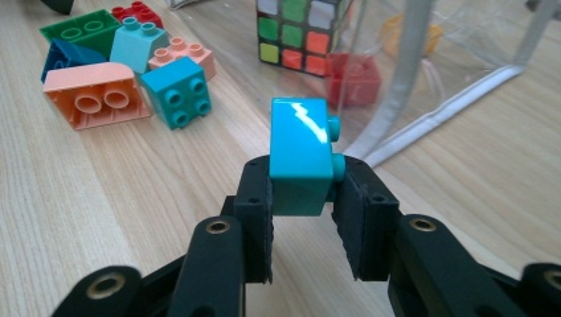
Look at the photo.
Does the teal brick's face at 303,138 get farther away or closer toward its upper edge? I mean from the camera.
farther away
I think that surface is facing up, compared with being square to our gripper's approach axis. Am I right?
yes
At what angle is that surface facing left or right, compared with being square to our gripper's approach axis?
2° left
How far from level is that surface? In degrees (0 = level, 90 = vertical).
13°
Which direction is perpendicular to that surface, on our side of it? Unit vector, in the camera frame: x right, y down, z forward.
x=-0.02, y=-0.41, z=-0.91
